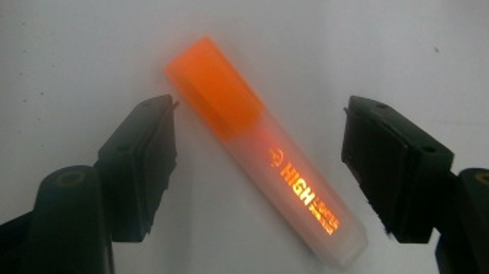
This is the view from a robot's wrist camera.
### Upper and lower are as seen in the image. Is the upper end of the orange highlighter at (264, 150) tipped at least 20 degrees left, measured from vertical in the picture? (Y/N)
Y

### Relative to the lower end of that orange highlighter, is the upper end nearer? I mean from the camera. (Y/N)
Y

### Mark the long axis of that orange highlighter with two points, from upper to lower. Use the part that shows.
(184, 52) and (355, 260)

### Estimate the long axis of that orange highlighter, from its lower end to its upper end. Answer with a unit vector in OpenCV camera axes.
[-0.62, -0.75, -0.21]

